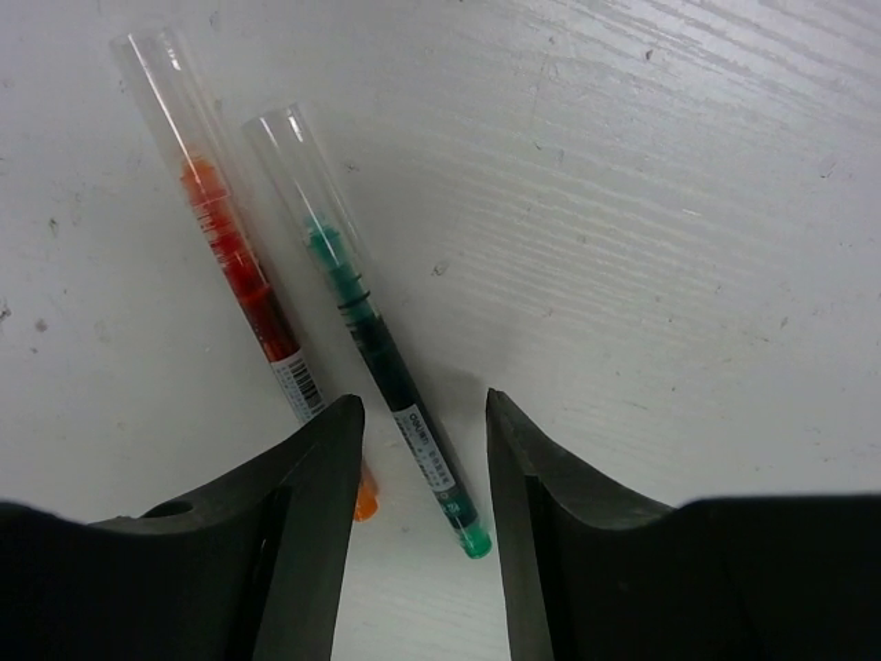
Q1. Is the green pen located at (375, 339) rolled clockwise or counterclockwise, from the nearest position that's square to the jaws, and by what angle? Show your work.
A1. Ends: upper (266, 113); lower (481, 557)
Axis, lower to upper (right, down, forward): x=-0.39, y=-0.88, z=-0.29
Fingers: x=0.00, y=-0.76, z=0.65
Result: counterclockwise by 25°

